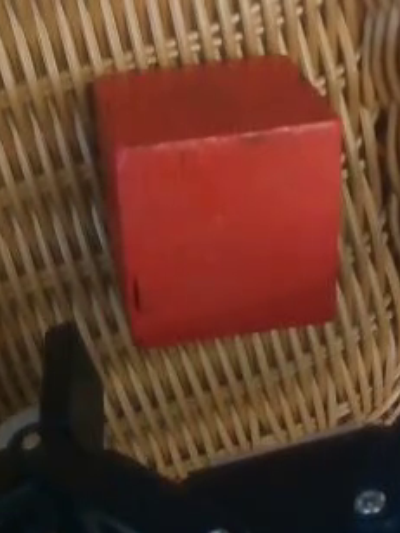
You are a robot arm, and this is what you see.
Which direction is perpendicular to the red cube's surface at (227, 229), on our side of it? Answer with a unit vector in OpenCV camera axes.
(0.17, 0.44, -0.88)
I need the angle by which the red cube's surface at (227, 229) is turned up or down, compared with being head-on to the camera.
25 degrees down
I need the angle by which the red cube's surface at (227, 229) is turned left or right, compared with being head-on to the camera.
12 degrees right
